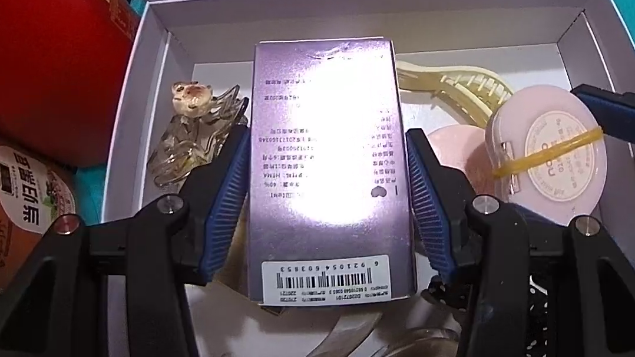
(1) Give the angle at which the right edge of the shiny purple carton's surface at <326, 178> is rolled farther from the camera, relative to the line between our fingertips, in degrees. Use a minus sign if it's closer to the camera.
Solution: 0
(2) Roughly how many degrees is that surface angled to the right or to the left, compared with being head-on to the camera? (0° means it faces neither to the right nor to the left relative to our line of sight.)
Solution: 1 deg right
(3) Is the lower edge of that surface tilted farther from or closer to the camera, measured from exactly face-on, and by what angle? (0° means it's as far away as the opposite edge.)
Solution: 12 deg closer
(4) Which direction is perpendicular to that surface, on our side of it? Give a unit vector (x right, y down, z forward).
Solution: (0.00, -0.20, -0.98)
